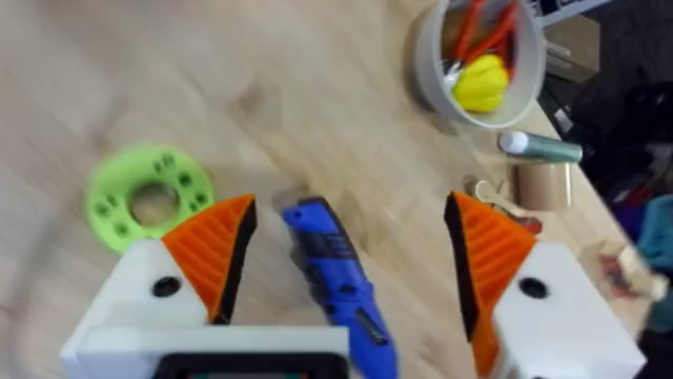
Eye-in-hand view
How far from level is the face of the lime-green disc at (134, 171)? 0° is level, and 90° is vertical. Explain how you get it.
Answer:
Normal (right, down, forward): (0.43, 0.06, -0.90)
Up: (0.44, 0.05, -0.90)
Result: 1°
